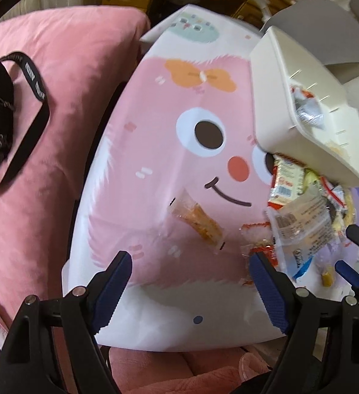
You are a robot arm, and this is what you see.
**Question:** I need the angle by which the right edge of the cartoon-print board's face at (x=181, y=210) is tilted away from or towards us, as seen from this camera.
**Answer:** Away from us by 17°

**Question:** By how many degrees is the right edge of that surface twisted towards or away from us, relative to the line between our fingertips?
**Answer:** Away from us by 18°

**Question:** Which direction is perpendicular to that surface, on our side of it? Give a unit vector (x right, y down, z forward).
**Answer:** (0.27, -0.11, -0.96)

